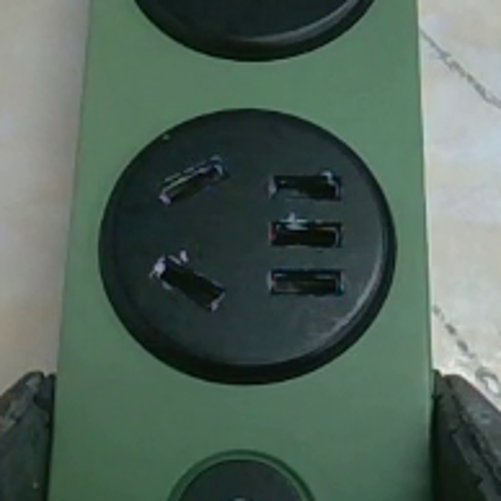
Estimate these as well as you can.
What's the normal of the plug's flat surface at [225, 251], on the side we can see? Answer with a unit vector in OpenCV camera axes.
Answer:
x=0.02, y=-0.40, z=-0.92
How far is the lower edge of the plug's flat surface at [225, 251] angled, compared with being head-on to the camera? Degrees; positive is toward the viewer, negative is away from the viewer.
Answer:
23
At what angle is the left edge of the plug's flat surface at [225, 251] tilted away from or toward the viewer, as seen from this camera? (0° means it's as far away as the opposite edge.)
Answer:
0 degrees
